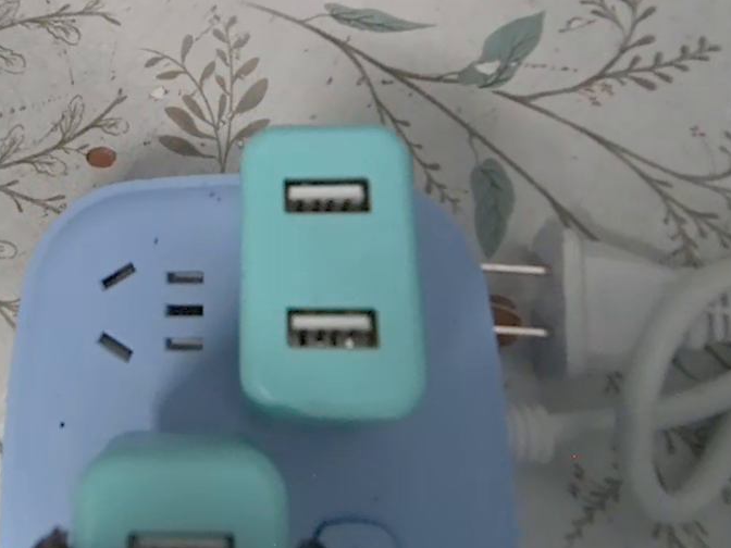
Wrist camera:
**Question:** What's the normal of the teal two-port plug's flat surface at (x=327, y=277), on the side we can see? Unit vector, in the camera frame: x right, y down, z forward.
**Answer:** [0.12, -0.18, -0.98]

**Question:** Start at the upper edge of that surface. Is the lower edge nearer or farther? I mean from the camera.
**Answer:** Nearer.

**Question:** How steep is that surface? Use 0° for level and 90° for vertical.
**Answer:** 2°.

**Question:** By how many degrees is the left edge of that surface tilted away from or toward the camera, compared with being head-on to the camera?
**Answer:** Toward by 4°.

